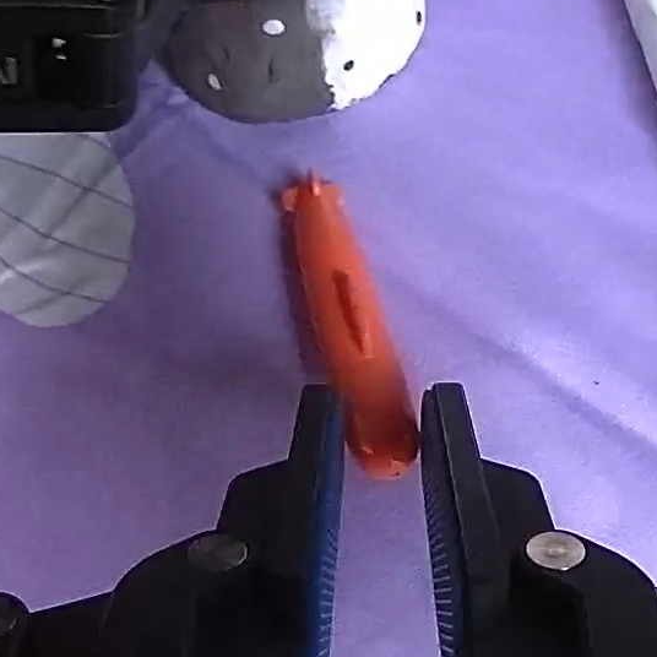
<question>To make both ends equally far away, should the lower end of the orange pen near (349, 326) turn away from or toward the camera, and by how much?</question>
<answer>Turn it away from the camera by 25 degrees</answer>
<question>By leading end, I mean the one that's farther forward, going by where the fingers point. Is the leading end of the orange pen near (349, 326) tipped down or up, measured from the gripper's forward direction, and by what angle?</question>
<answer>Up by 42 degrees</answer>
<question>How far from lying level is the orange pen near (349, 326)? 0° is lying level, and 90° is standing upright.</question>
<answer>1 degree</answer>
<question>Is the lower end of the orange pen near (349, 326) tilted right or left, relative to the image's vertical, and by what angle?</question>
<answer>Right by 18 degrees</answer>
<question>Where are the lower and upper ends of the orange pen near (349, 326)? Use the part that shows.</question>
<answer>(397, 476) and (302, 176)</answer>
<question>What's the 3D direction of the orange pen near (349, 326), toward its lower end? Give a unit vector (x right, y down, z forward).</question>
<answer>[0.26, 0.87, -0.41]</answer>
